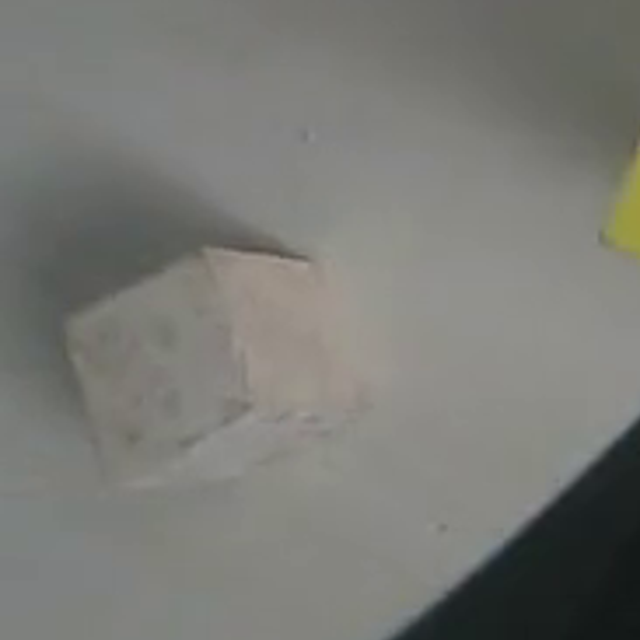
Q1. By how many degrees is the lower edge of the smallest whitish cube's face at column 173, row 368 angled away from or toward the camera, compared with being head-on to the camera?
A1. 5° toward.

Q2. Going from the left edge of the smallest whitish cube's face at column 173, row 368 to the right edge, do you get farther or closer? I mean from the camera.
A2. Closer.

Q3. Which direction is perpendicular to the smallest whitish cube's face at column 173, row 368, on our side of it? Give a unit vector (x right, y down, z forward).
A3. (-0.60, -0.08, -0.80)

